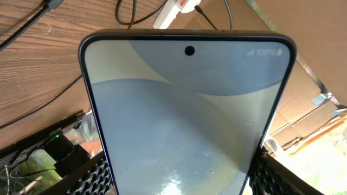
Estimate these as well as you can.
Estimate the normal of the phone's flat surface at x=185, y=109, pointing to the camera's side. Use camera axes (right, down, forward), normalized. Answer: x=-0.02, y=0.49, z=-0.87
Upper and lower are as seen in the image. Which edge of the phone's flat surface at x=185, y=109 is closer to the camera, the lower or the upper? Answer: The upper edge.
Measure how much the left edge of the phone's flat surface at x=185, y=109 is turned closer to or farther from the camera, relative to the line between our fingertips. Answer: 1 deg farther from the camera.
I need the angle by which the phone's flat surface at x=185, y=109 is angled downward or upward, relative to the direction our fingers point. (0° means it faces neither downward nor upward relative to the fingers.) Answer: 3 deg downward.
